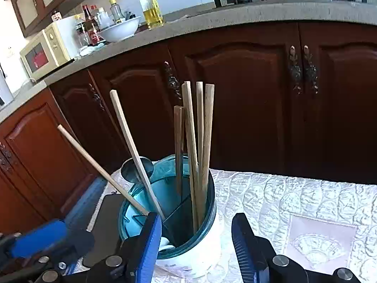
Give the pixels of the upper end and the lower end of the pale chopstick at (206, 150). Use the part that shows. (210, 84) and (202, 217)
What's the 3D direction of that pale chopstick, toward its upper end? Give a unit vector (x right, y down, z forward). x=0.03, y=-0.95, z=-0.32
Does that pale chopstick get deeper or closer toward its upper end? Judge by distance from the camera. Closer
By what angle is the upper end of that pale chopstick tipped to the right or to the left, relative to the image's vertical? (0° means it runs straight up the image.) To the right by 4 degrees
